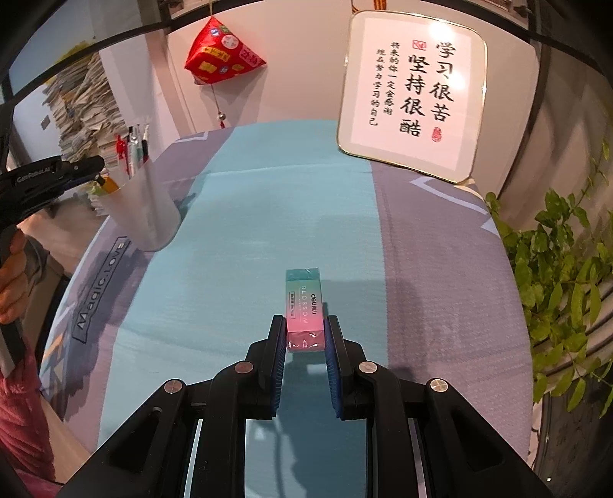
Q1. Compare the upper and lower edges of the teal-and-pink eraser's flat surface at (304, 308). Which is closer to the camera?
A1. lower

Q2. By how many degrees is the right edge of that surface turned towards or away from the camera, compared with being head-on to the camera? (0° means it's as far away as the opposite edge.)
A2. towards by 3°

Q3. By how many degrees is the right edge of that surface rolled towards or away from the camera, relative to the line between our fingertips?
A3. towards by 3°

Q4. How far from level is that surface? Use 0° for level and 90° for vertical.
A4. 4°

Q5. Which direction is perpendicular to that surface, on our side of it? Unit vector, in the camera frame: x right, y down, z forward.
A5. [-0.05, -0.57, -0.82]

